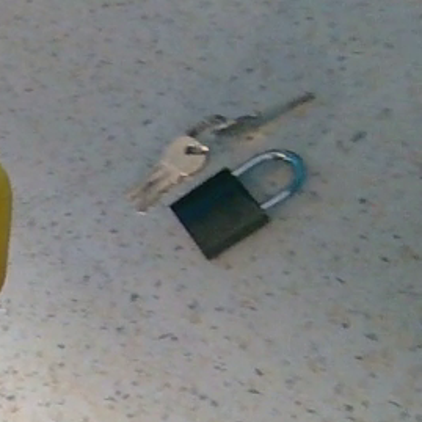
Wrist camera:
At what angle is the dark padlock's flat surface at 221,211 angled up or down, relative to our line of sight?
up by 31 degrees
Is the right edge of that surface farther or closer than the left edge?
closer
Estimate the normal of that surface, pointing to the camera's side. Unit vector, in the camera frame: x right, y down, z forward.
[-0.27, -0.49, -0.82]
